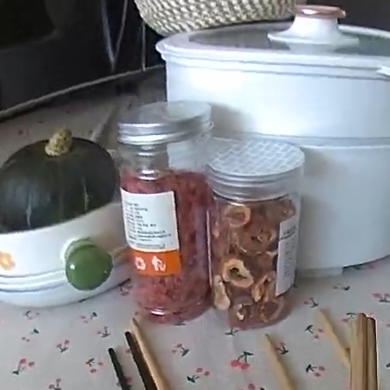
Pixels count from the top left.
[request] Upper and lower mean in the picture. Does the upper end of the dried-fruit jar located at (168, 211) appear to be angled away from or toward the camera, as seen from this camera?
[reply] Toward the camera.
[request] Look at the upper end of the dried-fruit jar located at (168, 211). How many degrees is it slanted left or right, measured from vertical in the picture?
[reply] 2° left.
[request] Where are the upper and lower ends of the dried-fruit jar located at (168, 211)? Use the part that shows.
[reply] (167, 101) and (174, 322)
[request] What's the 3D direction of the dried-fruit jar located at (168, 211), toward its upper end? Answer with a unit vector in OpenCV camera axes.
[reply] [-0.04, -0.94, -0.33]
